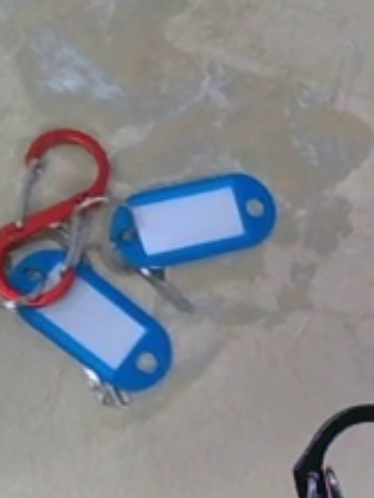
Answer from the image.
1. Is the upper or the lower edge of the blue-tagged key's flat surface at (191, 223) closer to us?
lower
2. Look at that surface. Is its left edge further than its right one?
no
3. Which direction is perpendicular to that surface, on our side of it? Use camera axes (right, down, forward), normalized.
x=0.20, y=-0.17, z=-0.96
